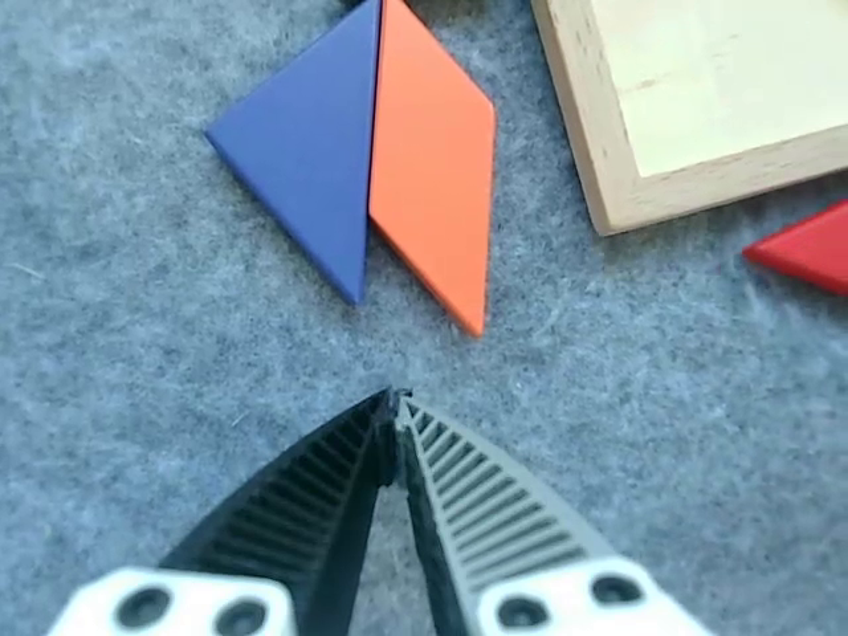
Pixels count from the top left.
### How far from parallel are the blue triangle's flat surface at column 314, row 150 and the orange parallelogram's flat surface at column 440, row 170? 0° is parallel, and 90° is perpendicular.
1°

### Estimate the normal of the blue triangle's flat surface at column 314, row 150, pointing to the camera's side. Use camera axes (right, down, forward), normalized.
x=0.08, y=-0.04, z=-1.00

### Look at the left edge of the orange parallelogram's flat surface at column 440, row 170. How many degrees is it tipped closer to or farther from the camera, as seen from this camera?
Closer to the camera by 7°

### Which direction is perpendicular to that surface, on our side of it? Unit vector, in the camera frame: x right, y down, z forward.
x=0.10, y=-0.04, z=-0.99

